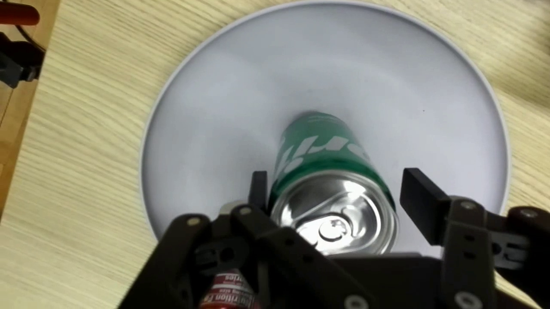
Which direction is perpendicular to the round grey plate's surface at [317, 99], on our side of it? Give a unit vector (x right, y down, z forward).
[-0.06, 0.35, -0.94]
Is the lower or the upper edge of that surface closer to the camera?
Upper
